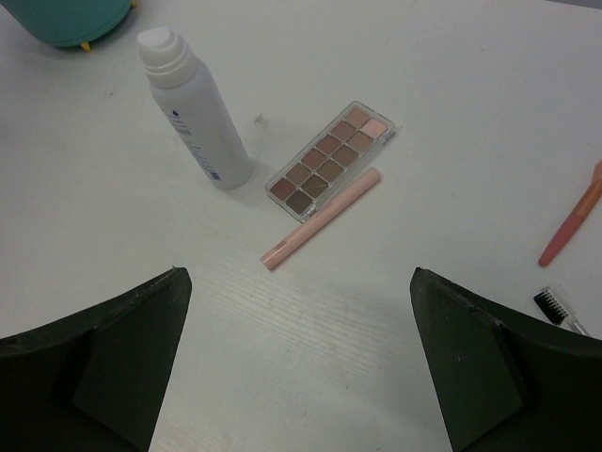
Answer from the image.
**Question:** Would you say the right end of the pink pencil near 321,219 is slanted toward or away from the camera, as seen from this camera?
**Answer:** away

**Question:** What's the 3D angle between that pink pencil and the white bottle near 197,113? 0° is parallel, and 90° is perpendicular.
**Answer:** 88°

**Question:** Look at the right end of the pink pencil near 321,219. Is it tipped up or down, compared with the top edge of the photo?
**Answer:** up

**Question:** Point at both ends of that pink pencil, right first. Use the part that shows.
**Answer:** 378,171 and 264,265

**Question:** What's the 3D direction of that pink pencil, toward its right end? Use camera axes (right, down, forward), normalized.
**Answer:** [0.76, -0.62, 0.17]

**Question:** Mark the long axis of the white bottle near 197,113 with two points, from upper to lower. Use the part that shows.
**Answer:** 152,27 and 236,188

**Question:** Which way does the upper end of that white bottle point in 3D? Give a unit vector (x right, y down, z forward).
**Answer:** [-0.13, -0.46, -0.88]

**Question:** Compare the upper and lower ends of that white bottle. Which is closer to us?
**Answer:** upper

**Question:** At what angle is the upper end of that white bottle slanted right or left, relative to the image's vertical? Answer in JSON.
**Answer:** {"direction": "left", "degrees": 27}

